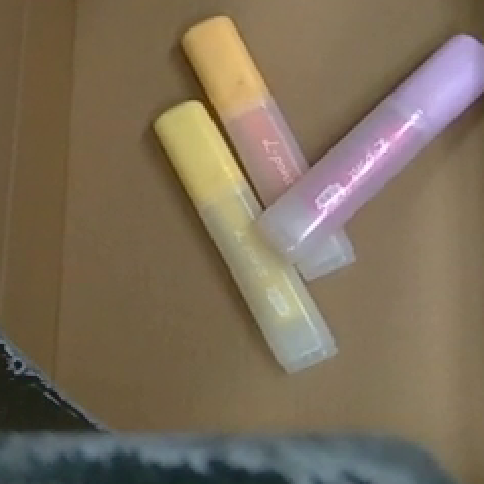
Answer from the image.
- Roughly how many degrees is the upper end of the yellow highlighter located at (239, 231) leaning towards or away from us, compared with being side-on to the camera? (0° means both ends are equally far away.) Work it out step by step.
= Ends: upper (173, 106); lower (310, 365)
Axis, lower to upper (right, down, forward): x=-0.44, y=-0.89, z=0.09
Result: 6° away
